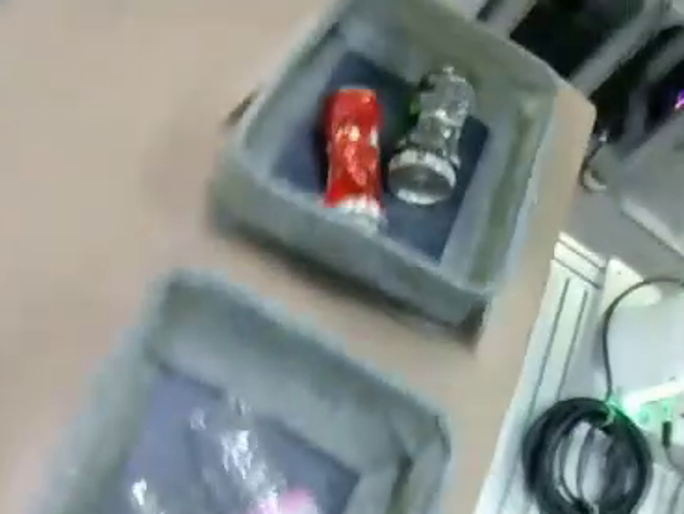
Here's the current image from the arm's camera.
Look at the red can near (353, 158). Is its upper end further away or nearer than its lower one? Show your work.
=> Ends: upper (352, 87); lower (356, 228)
Axis, lower to upper (right, down, forward): [-0.03, -0.91, 0.42]
Result: Further away
